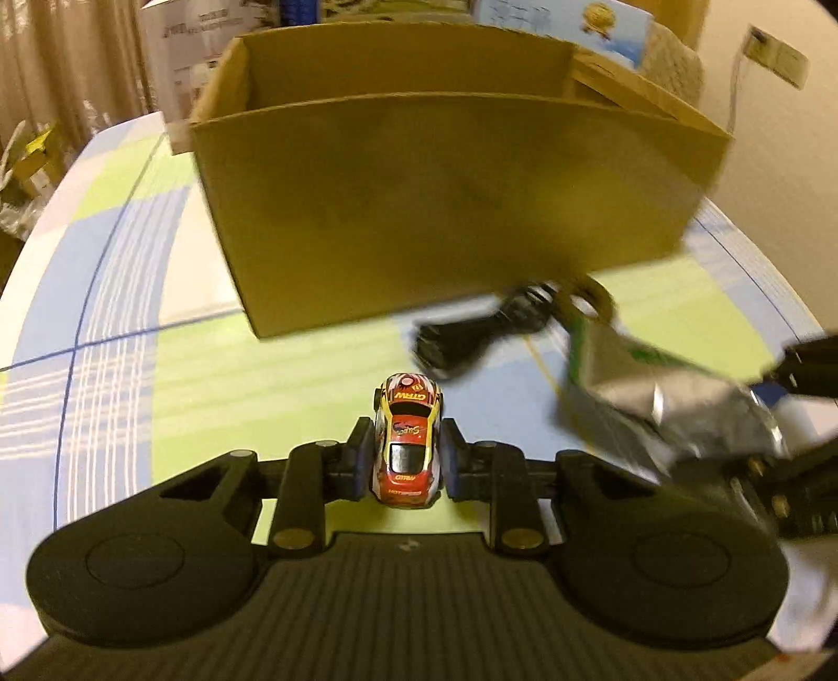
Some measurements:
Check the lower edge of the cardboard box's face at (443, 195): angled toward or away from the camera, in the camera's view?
away
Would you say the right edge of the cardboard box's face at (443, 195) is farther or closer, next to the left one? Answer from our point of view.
farther
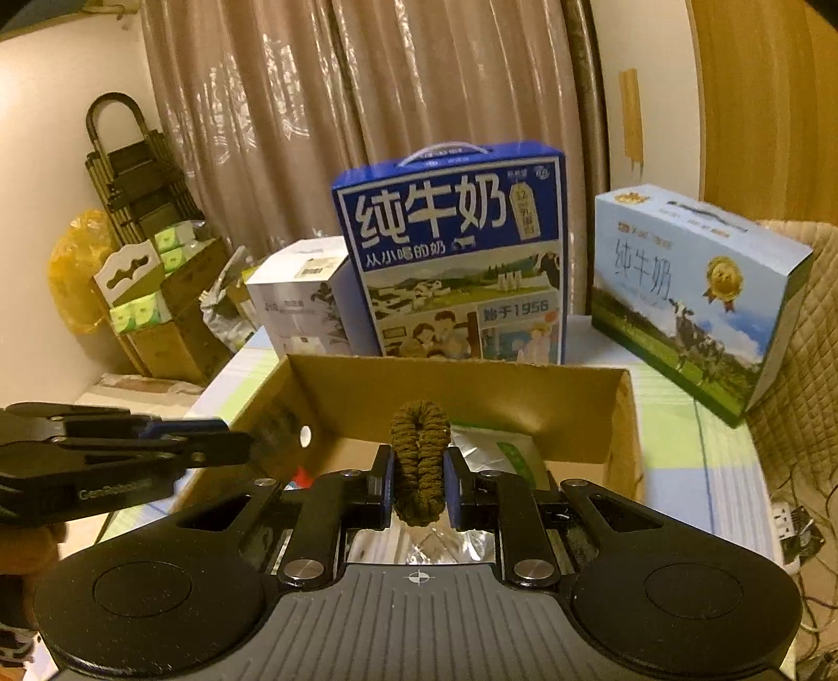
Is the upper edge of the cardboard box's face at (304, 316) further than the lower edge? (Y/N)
N
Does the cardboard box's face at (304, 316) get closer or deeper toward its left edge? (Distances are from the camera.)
deeper
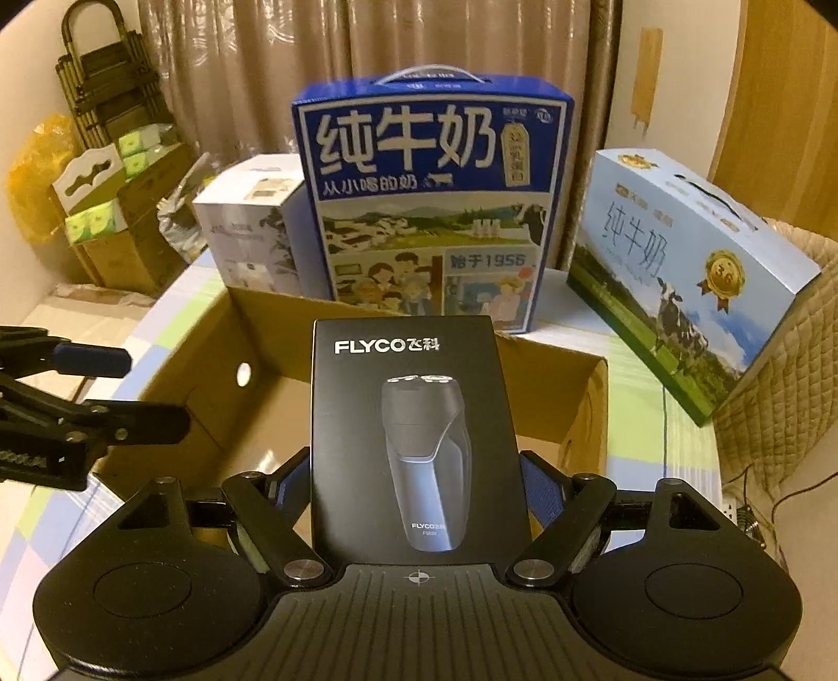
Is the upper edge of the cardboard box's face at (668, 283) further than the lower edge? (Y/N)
N
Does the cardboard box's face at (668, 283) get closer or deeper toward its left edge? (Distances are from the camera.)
deeper
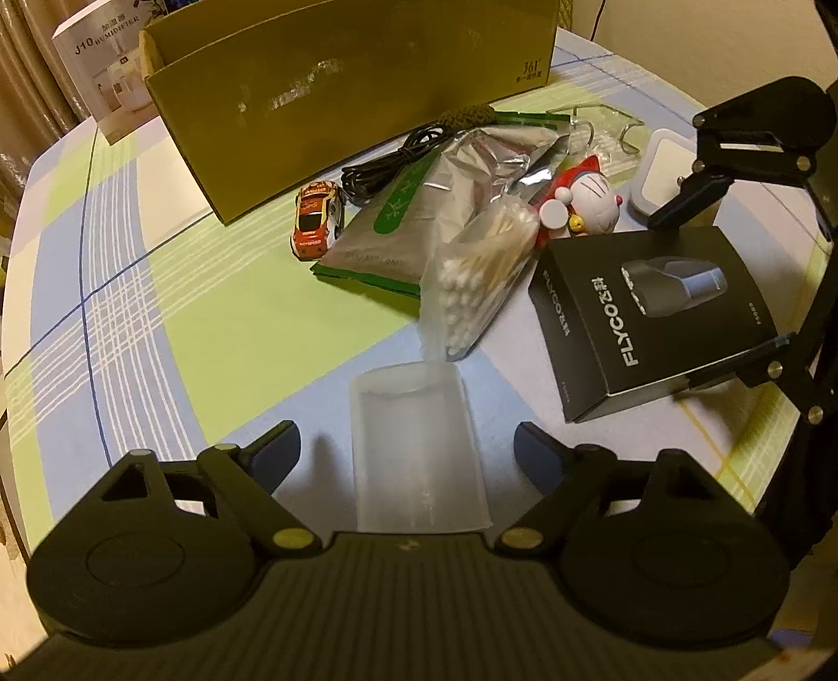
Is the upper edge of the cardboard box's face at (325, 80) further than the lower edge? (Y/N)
N
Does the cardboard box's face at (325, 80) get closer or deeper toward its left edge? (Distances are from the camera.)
closer
